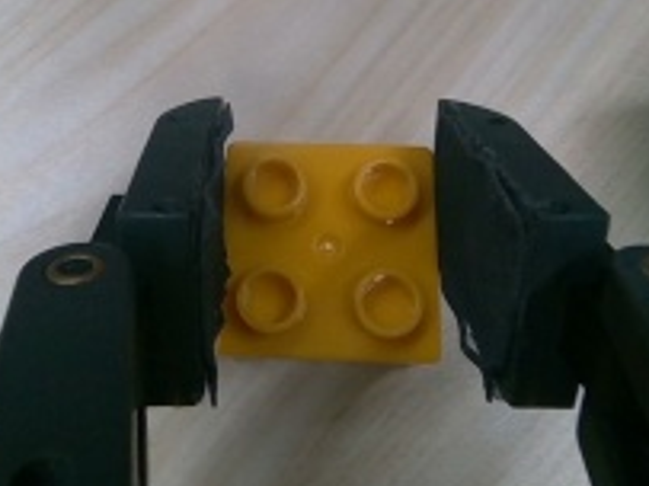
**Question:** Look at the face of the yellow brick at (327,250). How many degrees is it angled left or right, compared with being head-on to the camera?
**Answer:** Right by 5°

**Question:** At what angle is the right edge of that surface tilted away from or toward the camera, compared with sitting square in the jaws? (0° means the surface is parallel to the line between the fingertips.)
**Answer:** 0°

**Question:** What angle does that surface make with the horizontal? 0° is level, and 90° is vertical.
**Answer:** 6°

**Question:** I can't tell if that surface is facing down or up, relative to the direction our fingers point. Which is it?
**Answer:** Up

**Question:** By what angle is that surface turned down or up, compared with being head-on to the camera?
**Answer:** Up by 4°

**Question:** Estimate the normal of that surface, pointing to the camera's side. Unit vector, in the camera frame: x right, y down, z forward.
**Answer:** x=0.08, y=-0.08, z=-0.99

